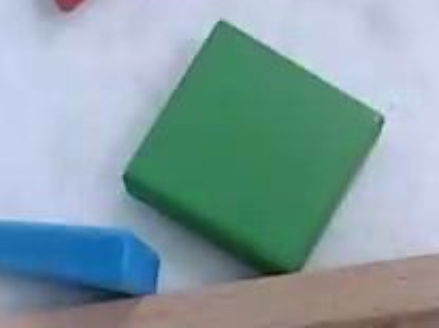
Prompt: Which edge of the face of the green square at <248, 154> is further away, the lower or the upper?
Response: the upper edge

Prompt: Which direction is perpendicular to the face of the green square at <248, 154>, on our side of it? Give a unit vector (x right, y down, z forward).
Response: x=-0.04, y=-0.38, z=-0.93

